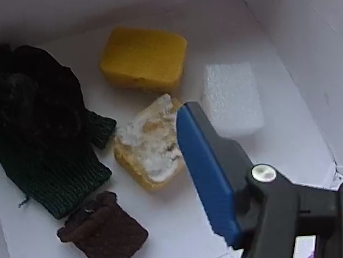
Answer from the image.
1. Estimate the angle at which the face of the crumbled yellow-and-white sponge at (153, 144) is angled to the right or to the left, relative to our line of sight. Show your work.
Normal (right, down, forward): (0.11, -0.34, -0.93)
Result: To the right by 4°
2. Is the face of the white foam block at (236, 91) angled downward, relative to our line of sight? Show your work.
Normal (right, down, forward): (0.14, -0.21, -0.97)
Result: No
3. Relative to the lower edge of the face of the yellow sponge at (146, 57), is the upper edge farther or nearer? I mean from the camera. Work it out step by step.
Normal (right, down, forward): (-0.01, -0.34, -0.94)
Result: Farther
